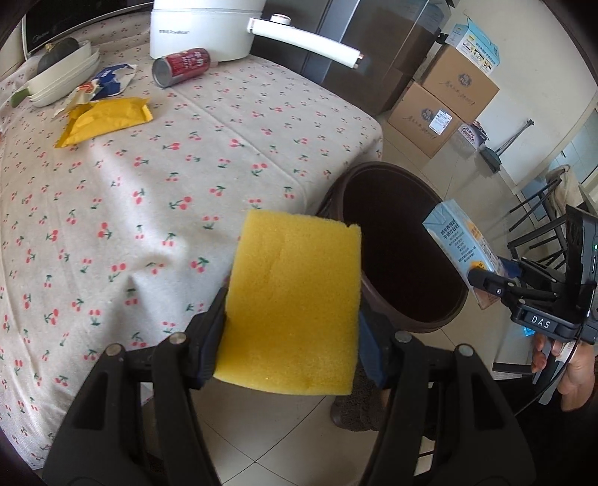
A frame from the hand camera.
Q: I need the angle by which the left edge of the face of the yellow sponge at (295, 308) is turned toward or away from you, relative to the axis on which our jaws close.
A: 4 deg toward.
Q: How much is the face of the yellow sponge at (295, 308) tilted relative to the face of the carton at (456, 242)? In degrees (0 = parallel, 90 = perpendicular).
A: 57 deg.
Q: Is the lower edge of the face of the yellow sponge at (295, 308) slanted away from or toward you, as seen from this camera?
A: Toward.
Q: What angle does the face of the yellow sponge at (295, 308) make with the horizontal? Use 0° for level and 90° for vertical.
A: 11 deg.
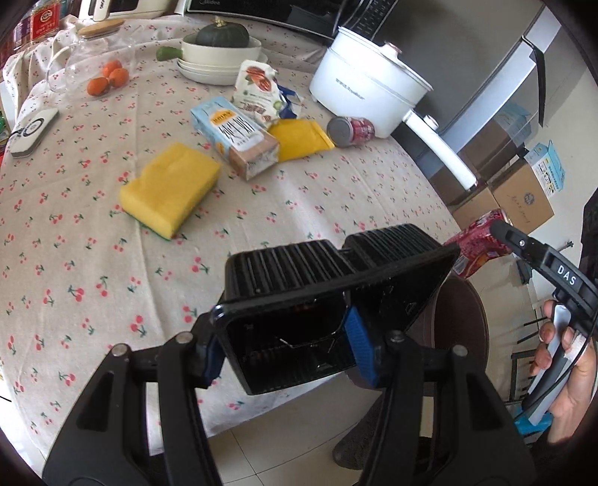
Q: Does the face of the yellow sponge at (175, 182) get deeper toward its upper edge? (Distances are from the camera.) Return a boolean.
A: True
